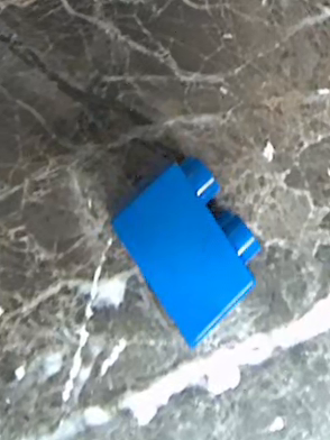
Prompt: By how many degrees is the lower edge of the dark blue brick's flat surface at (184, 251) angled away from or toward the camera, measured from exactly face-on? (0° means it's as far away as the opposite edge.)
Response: Away by 7 degrees

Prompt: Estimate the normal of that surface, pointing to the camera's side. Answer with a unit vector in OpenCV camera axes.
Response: x=0.07, y=0.09, z=-0.99

